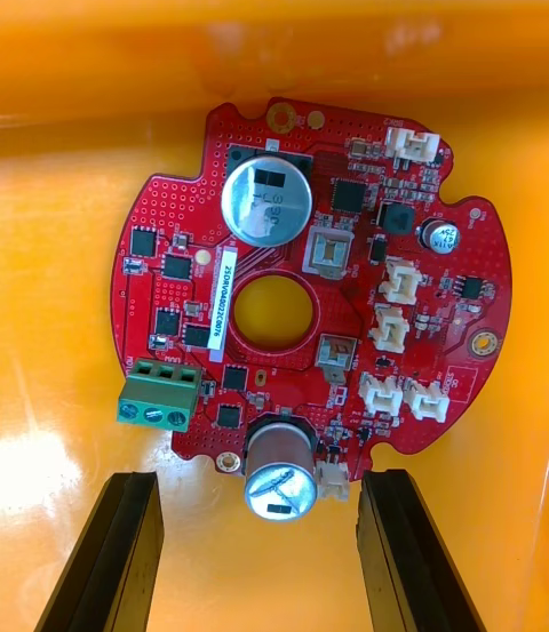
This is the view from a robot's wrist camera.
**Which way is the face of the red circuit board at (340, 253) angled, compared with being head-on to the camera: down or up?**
down

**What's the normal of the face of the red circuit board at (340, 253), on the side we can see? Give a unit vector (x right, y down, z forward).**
x=0.03, y=0.35, z=-0.94

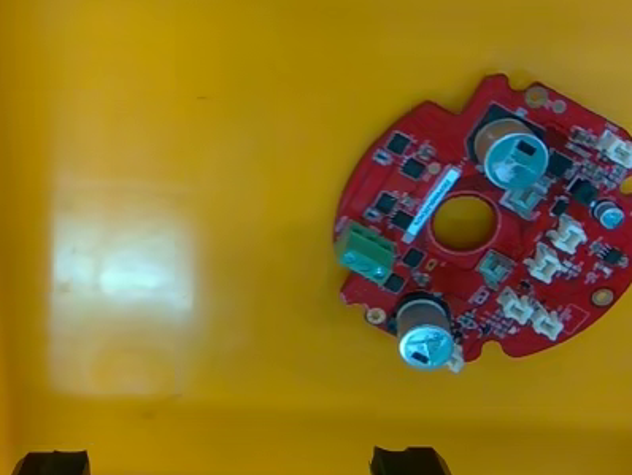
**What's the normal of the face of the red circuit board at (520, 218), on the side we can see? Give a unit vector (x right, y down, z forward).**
x=0.00, y=0.42, z=-0.91

